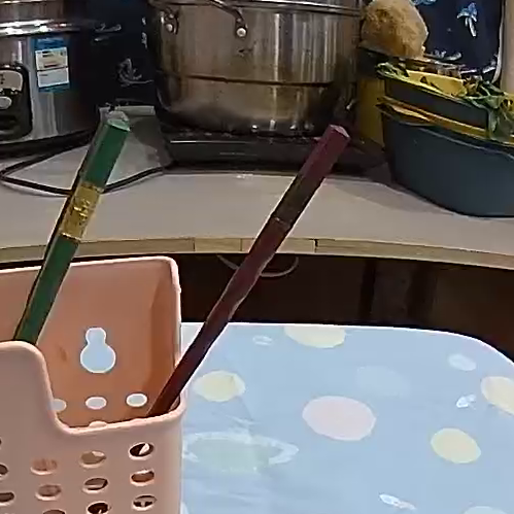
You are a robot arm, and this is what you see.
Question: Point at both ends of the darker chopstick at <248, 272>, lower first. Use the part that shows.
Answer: <153, 418> and <342, 127>

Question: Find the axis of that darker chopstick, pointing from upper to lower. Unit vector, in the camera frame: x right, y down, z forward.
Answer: [-0.53, 0.82, 0.22]

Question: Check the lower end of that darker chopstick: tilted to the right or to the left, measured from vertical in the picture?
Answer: To the left.

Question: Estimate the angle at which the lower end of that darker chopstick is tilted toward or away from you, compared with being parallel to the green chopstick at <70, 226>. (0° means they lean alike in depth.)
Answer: 5 degrees toward me.

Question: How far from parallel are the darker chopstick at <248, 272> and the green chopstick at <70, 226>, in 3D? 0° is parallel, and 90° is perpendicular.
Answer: 6 degrees.

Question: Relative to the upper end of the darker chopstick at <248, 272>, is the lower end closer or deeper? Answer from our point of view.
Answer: Deeper.

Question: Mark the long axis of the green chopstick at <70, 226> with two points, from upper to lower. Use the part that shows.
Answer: <120, 113> and <24, 342>

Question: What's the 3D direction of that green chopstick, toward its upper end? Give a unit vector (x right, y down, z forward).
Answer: [0.49, -0.81, -0.31]

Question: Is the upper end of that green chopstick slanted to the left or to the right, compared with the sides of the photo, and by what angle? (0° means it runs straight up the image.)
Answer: 23 degrees to the right.

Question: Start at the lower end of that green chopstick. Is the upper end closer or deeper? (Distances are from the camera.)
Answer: Closer.

